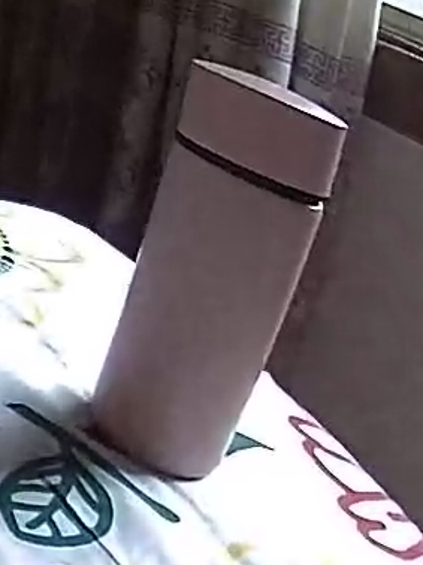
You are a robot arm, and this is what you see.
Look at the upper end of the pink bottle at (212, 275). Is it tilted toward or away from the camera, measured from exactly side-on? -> toward the camera
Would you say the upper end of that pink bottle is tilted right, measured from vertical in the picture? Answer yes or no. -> yes
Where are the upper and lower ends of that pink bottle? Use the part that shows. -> (273, 81) and (134, 464)
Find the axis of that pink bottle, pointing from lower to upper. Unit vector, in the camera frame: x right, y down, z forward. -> x=0.39, y=-0.88, z=-0.28
